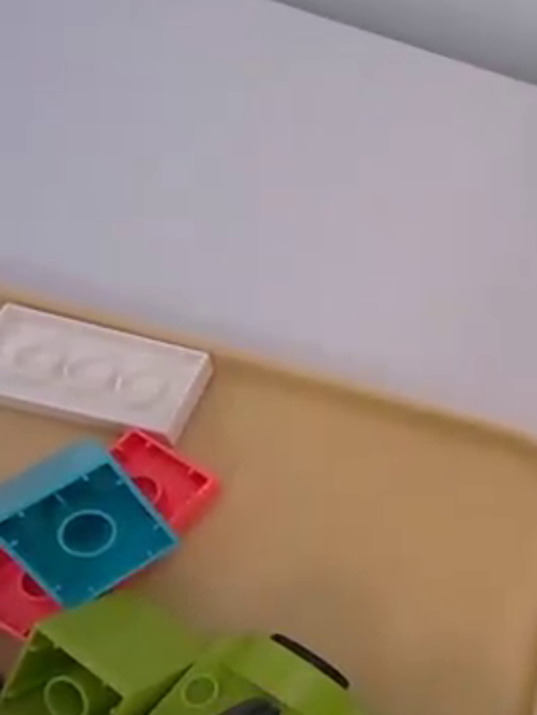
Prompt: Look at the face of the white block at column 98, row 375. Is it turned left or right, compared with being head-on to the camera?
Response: left

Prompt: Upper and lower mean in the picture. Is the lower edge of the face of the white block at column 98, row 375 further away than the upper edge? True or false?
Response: false

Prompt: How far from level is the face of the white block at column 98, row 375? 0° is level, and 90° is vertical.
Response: 3 degrees

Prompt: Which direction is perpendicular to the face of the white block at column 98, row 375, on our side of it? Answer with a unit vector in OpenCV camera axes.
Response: [-0.12, -0.57, -0.81]

